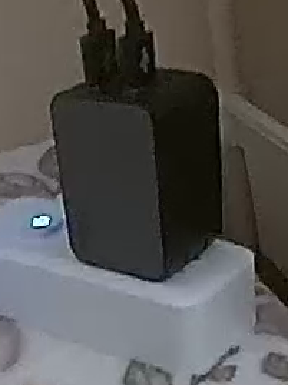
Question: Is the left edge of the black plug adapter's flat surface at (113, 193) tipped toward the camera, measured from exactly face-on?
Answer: no

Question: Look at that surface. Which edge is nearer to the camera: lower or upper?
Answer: upper

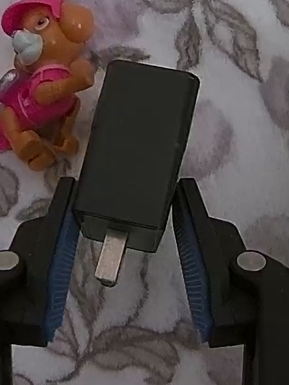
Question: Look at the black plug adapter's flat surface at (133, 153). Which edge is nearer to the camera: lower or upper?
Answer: lower

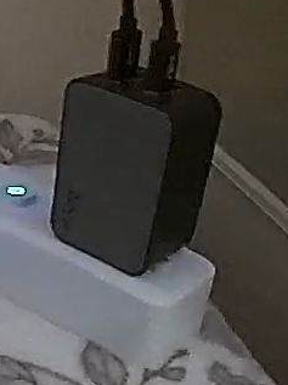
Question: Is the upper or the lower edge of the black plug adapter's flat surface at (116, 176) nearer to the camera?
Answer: upper

